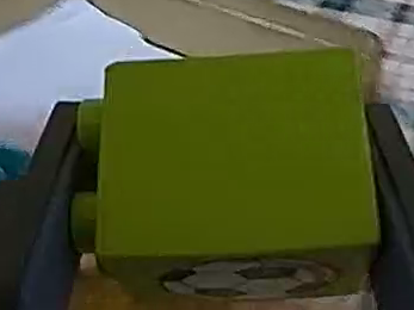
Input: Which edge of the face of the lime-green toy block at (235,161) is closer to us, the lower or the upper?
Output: Lower
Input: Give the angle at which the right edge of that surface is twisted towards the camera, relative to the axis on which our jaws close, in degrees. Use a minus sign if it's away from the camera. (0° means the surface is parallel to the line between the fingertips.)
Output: 2
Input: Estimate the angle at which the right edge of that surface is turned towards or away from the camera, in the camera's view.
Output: Towards by 1°
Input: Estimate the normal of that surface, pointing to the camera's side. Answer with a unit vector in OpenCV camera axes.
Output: x=-0.04, y=-0.40, z=-0.92
